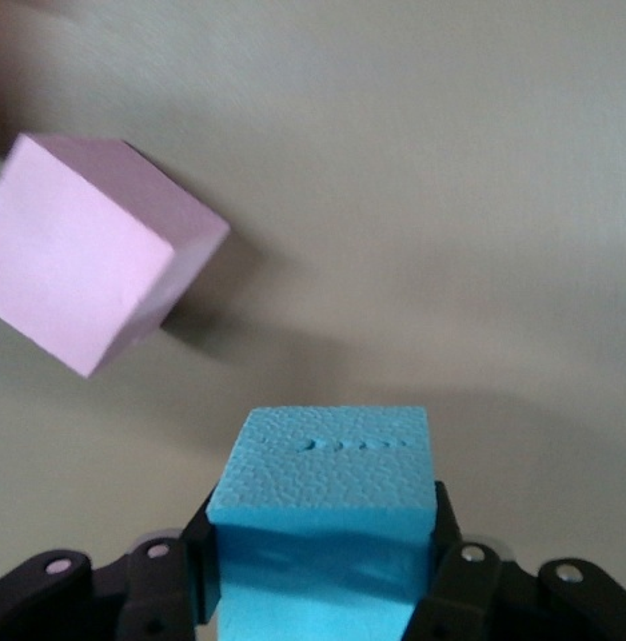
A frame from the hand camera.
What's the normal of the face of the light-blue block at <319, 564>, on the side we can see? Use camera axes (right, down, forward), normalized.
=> [-0.10, 0.24, -0.97]
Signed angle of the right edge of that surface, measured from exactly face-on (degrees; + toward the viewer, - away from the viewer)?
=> 5
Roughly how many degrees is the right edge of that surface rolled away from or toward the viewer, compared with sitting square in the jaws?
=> 0°
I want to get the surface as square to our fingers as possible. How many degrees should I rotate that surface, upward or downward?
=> turn it 9° up
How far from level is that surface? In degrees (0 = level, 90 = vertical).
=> 5°
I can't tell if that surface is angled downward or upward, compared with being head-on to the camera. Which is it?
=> down
